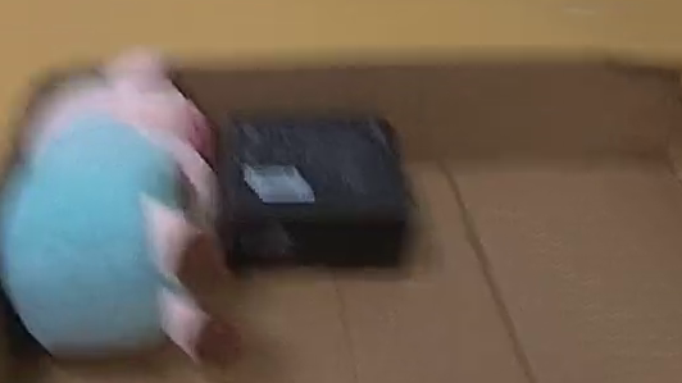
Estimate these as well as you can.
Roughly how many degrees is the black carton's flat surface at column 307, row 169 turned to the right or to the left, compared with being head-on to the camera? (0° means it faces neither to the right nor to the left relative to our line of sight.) To the right by 4°
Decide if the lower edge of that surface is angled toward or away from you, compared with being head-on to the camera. Toward me
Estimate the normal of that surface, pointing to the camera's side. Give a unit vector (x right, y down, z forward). [0.06, -0.82, -0.57]
